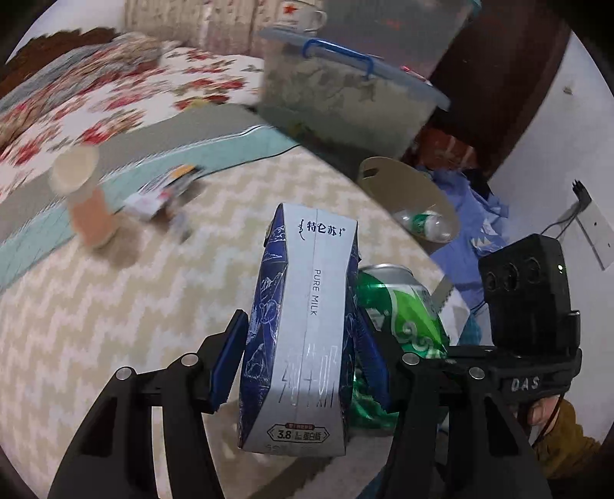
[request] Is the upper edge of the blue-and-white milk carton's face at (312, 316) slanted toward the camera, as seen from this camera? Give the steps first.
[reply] Normal (right, down, forward): (0.23, -0.54, -0.81)
Result: No.
